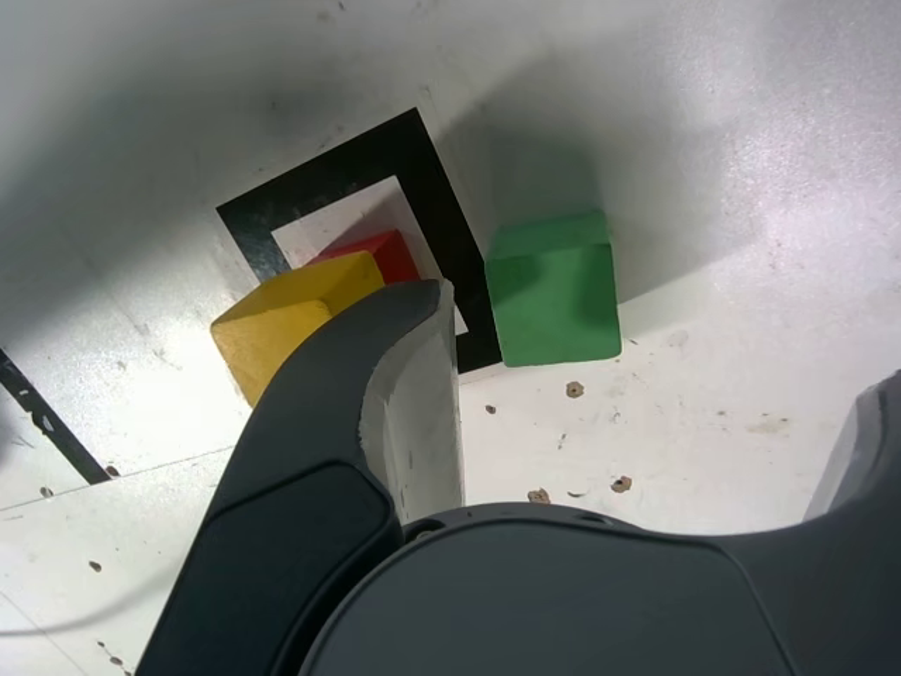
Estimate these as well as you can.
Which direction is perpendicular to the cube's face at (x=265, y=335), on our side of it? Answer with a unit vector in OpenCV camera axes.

(-0.24, 0.41, -0.88)

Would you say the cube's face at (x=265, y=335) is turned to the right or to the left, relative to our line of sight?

Left.

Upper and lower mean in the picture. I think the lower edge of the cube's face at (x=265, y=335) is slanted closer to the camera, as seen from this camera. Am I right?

Nope.

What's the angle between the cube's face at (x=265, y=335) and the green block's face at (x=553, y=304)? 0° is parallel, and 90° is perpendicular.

3 degrees.

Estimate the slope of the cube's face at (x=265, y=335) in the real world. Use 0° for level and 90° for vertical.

4 degrees.

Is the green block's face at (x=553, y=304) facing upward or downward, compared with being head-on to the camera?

Down.

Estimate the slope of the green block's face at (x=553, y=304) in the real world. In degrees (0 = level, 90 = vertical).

4 degrees.

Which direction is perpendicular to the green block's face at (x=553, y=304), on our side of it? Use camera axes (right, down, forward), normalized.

(-0.27, 0.45, -0.85)

